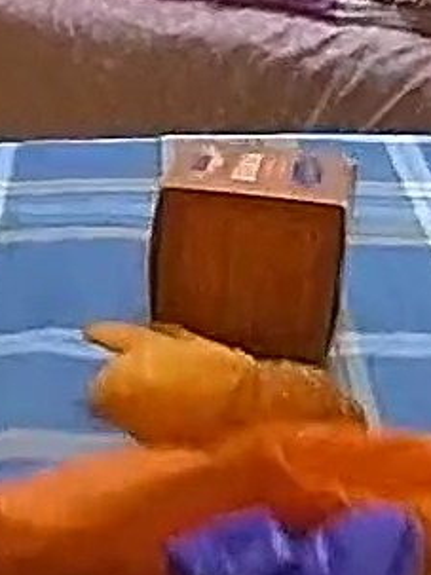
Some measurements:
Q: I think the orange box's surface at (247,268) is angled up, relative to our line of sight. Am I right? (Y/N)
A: N
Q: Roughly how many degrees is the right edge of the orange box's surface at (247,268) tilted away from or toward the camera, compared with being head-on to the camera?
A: Toward the camera by 7°
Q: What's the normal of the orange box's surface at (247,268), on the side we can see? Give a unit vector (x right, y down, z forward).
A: [-0.14, 0.40, -0.91]
